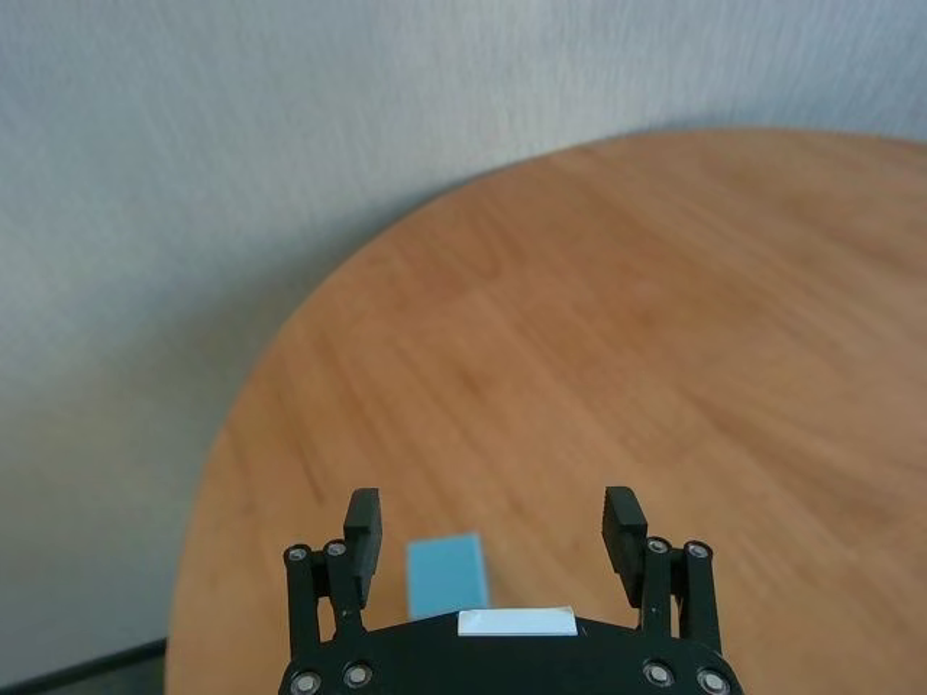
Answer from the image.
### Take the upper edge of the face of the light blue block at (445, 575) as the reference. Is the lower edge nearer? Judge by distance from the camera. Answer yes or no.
yes

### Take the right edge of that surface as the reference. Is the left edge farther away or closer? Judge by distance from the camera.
farther away

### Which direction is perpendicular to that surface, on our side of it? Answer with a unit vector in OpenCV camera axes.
[-0.13, -0.65, -0.75]

